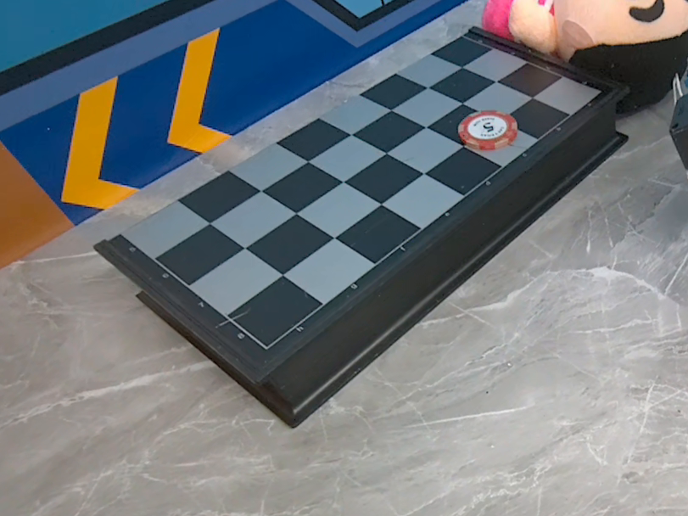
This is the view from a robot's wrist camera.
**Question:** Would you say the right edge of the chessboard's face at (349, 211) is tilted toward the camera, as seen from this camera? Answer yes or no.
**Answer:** Yes.

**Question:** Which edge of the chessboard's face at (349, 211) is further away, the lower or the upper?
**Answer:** Upper.

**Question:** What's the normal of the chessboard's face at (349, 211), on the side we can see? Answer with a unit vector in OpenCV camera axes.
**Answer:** (-0.31, -0.74, -0.60)

